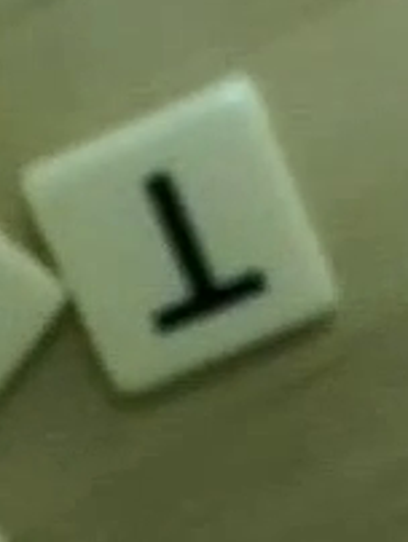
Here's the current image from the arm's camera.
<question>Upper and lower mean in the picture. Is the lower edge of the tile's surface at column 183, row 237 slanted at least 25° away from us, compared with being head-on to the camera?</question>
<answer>no</answer>
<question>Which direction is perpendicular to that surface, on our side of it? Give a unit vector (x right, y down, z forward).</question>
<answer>(0.02, 0.24, -0.97)</answer>
